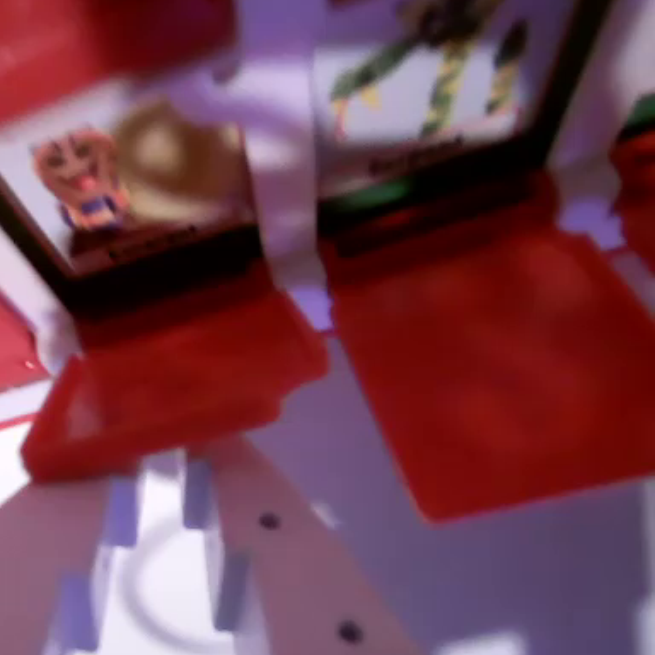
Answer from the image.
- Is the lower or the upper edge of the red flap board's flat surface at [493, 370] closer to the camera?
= the lower edge
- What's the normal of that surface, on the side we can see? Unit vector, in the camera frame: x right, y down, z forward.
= x=-0.05, y=-0.53, z=-0.85
